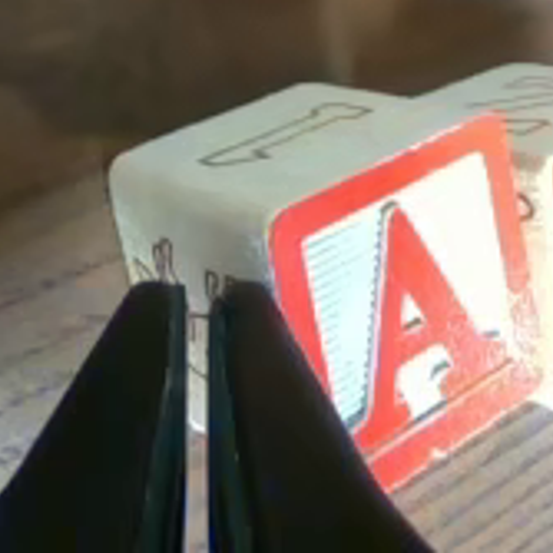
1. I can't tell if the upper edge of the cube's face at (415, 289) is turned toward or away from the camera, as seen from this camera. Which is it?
toward
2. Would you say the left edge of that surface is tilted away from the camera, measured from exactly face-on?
no
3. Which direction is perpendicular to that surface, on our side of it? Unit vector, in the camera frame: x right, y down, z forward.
x=0.57, y=0.21, z=-0.79
